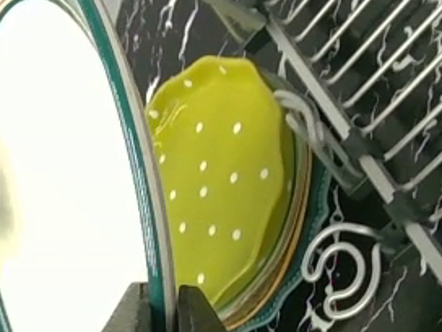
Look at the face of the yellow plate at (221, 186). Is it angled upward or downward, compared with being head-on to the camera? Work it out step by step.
Normal (right, down, forward): x=-0.75, y=-0.26, z=-0.61
Result: Up.
